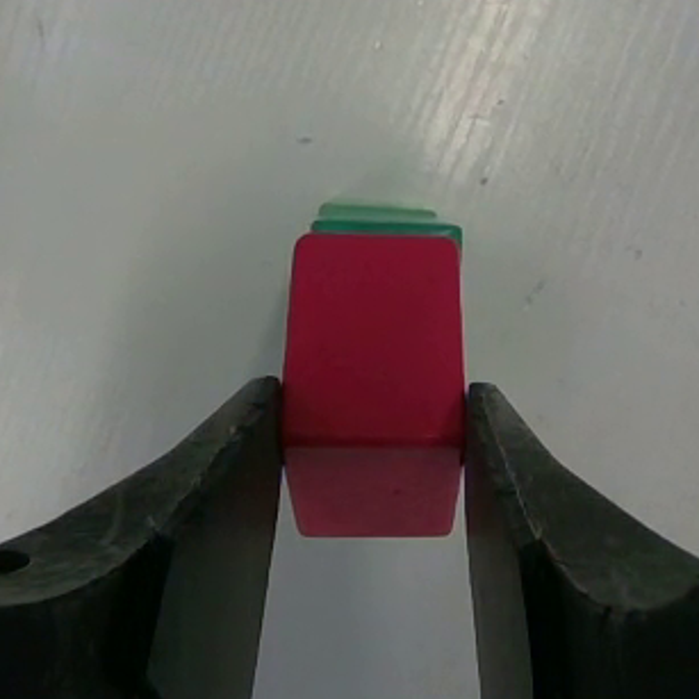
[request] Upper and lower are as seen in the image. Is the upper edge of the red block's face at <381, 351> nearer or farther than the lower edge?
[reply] farther
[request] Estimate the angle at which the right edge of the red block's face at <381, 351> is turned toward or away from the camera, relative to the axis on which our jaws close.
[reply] away from the camera by 2°
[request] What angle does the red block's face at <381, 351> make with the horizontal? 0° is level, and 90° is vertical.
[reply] 41°
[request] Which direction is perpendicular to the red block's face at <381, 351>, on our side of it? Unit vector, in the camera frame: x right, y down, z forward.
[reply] [-0.02, -0.48, -0.88]
